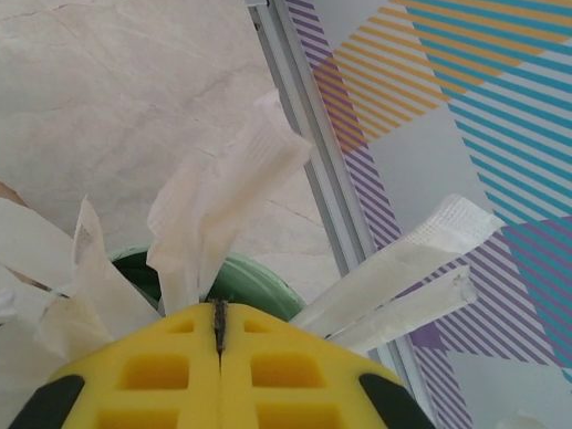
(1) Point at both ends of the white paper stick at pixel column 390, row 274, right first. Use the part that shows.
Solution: column 486, row 206 and column 300, row 336
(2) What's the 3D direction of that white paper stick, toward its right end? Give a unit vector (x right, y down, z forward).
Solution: x=0.63, y=-0.60, z=-0.50
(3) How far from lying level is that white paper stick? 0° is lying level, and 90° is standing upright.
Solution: 55°
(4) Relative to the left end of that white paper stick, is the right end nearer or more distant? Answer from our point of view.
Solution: Nearer
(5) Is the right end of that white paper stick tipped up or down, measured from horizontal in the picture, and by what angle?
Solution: Up by 35°
